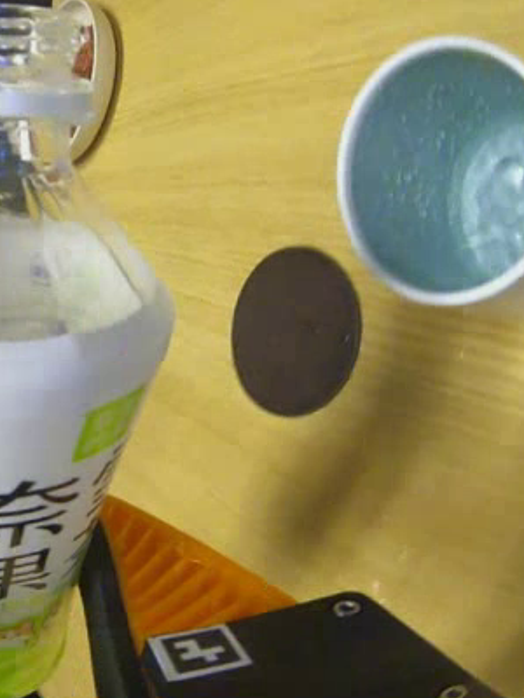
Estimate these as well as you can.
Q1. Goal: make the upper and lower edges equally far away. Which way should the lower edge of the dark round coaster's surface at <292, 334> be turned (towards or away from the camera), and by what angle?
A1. Turn it away from the camera by 3°.

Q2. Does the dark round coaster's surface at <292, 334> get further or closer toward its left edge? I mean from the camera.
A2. Further.

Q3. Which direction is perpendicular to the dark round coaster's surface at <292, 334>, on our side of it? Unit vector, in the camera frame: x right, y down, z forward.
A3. [-0.71, -0.02, -0.71]

